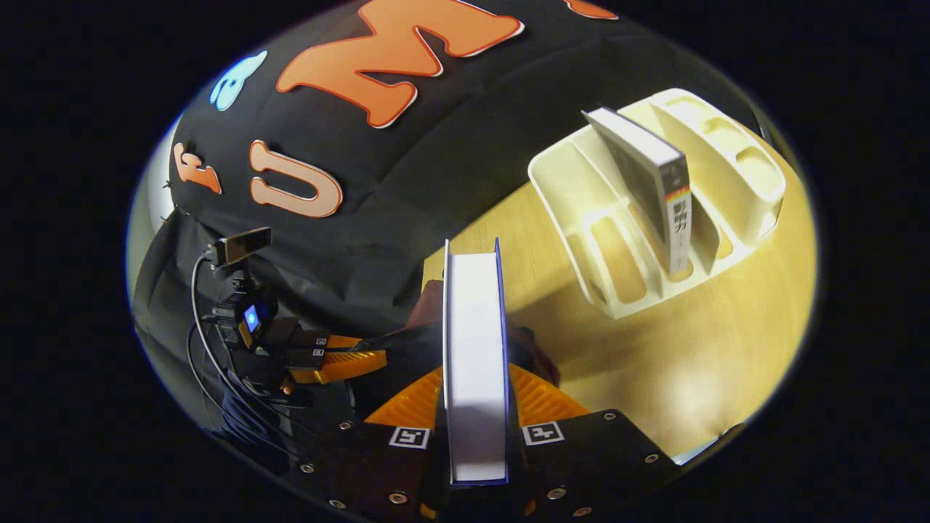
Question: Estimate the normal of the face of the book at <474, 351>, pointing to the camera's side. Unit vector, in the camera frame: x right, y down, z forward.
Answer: [-0.03, -0.46, -0.89]

